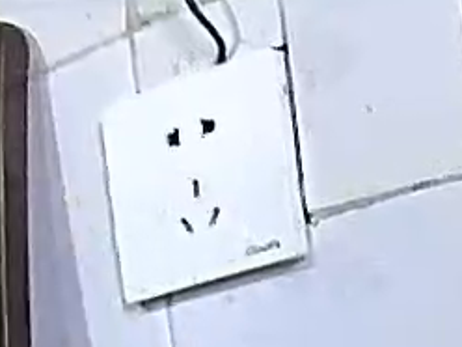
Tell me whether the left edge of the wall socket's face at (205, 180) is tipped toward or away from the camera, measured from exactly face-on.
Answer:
Away
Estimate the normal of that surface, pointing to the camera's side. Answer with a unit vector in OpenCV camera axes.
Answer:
(-0.59, -0.09, -0.80)
